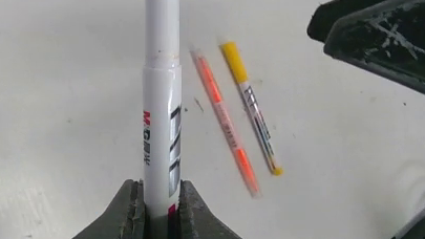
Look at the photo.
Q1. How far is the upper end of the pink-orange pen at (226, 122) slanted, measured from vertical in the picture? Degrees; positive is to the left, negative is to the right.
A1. 23

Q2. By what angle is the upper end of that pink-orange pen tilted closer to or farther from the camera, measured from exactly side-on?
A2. closer by 4°

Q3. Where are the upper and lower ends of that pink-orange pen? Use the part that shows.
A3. (195, 48) and (257, 196)

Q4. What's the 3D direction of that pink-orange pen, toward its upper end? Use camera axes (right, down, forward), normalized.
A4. x=-0.39, y=-0.92, z=-0.04

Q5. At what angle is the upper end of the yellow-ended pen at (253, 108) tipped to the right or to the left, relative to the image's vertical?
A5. left by 20°

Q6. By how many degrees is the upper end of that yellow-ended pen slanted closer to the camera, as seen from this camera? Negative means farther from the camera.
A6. 2

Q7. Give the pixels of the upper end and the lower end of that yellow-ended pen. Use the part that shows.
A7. (228, 41) and (278, 175)

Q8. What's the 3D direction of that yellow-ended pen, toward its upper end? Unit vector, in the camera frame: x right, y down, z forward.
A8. x=-0.35, y=-0.93, z=-0.03

